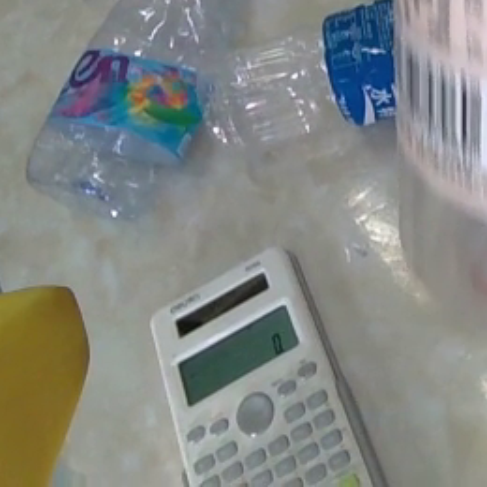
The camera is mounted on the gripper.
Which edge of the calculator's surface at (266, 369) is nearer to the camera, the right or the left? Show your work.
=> Normal (right, down, forward): [-0.42, -0.33, -0.85]
Result: right
